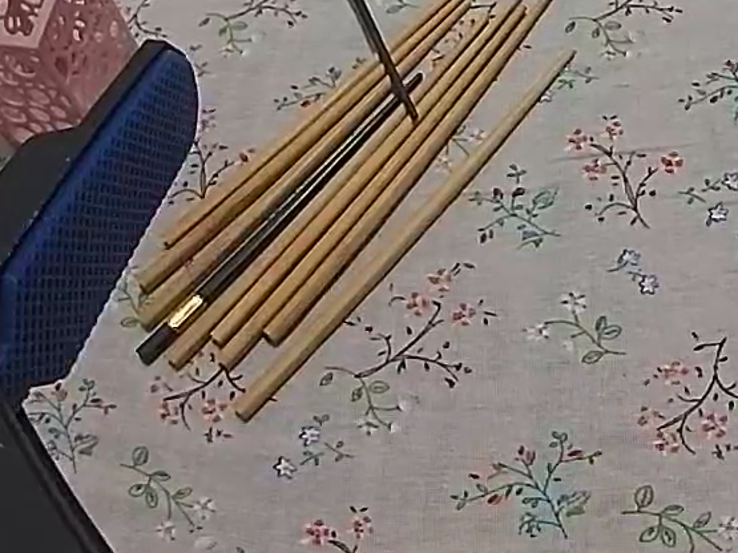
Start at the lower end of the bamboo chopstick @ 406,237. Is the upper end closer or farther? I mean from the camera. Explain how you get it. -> Ends: upper 572,50; lower 234,412
Axis, lower to upper (right, down, forward): x=0.66, y=-0.73, z=0.16
Result: Farther
